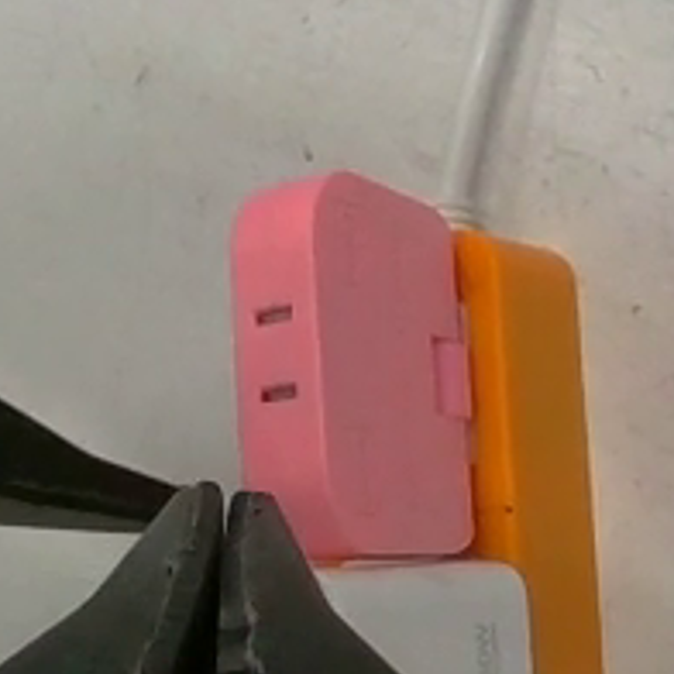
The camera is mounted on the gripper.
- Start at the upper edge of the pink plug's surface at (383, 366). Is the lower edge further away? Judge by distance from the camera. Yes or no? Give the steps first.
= Normal (right, down, forward): (0.80, -0.14, -0.58)
Result: No.
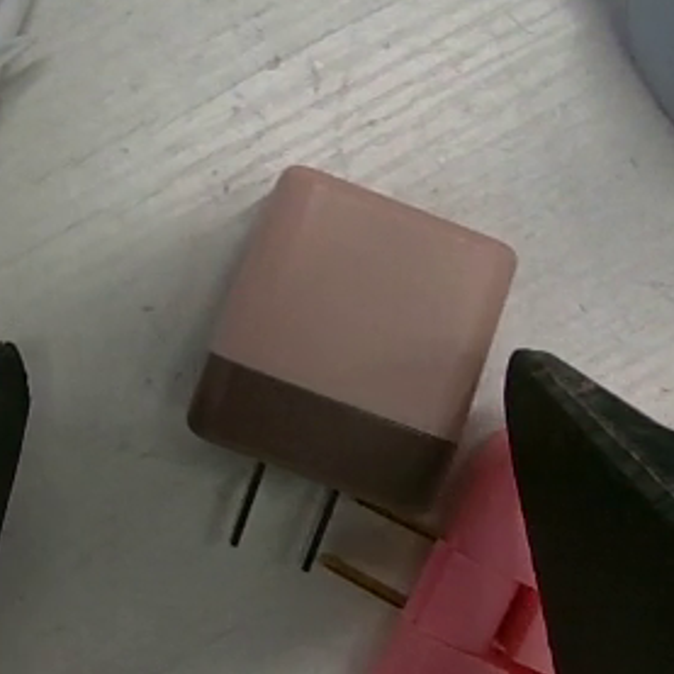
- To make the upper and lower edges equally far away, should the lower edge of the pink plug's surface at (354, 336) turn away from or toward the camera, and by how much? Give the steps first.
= Normal (right, down, forward): (0.13, 0.02, -0.99)
Result: Turn it toward the camera by 1°.
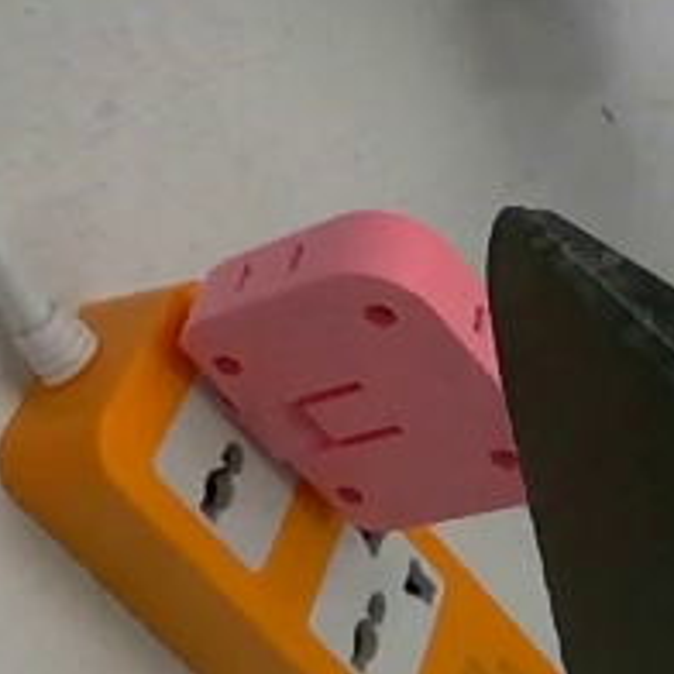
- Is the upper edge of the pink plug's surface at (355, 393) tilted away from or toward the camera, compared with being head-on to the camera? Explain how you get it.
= Normal (right, down, forward): (-0.25, 0.72, -0.64)
Result: Toward.
